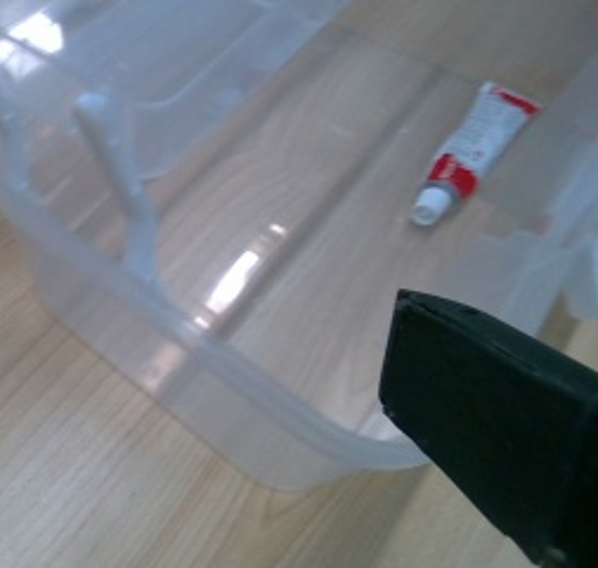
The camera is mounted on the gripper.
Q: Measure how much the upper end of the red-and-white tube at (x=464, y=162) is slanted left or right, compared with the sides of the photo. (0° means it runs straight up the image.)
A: 35° right.
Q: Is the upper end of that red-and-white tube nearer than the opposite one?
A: No.
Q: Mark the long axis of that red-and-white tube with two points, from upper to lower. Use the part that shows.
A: (x=515, y=89) and (x=419, y=226)
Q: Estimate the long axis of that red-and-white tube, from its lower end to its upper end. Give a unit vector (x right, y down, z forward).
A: (0.49, -0.68, 0.54)
